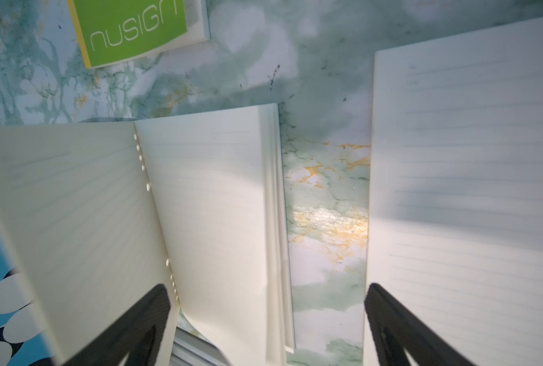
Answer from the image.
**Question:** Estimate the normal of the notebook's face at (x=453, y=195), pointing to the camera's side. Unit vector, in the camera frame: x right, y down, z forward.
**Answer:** [-0.36, 0.29, -0.89]

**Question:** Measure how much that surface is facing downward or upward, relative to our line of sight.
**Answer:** Down by 20°.

